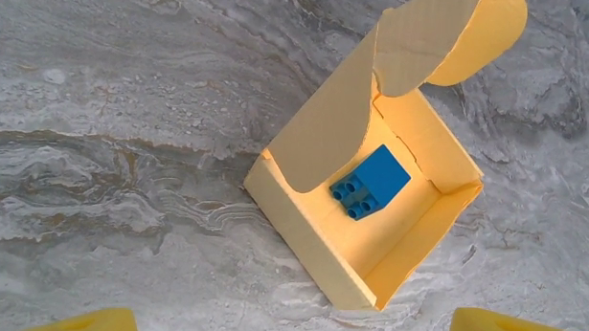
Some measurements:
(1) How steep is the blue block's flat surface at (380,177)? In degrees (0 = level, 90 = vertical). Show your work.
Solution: Normal (right, down, forward): x=0.42, y=-0.37, z=-0.83
Up: x=0.45, y=-0.38, z=-0.81
Result: 2°
